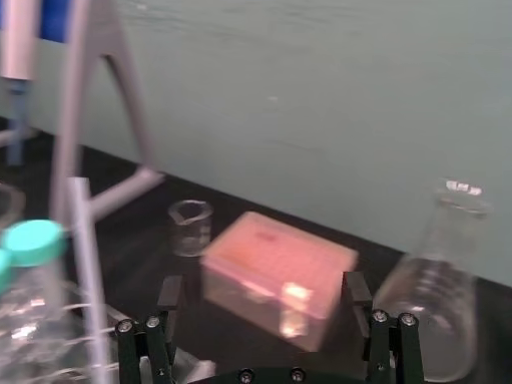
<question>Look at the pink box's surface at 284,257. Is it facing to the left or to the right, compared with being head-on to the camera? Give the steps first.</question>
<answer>Normal (right, down, forward): [0.08, -0.83, -0.55]
Result: To the right.</answer>
